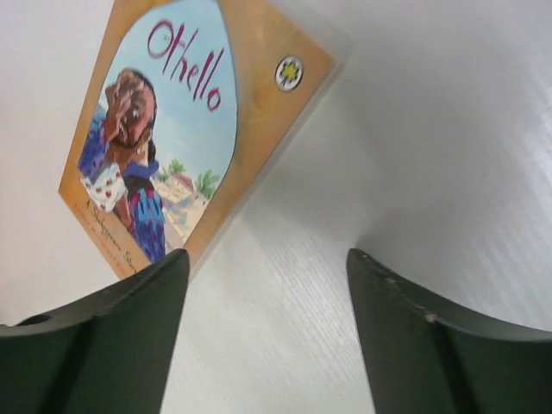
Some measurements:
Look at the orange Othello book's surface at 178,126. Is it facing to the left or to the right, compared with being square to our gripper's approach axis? left
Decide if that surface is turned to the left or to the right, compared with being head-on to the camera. left
